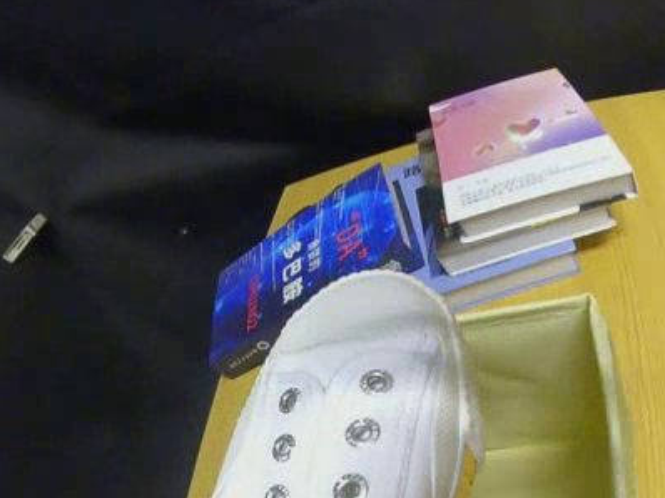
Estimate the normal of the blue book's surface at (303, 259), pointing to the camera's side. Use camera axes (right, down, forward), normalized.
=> x=-0.66, y=-0.56, z=-0.51
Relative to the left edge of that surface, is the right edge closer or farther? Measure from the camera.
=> Closer.
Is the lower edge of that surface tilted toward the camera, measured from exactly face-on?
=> Yes.
